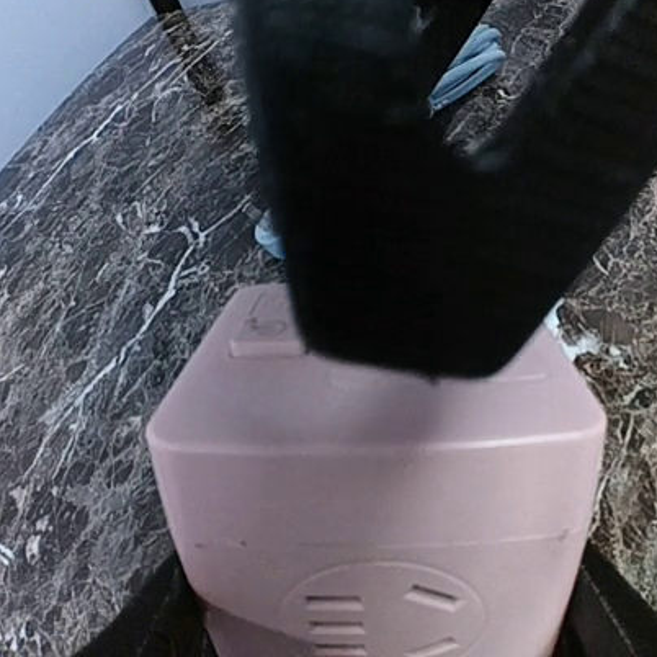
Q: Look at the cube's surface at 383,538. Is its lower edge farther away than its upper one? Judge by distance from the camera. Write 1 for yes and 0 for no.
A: 1
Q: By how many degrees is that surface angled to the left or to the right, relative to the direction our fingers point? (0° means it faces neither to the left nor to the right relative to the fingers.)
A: 1 degree left
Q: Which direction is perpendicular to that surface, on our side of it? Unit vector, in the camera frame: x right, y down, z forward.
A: [-0.11, 0.33, -0.94]
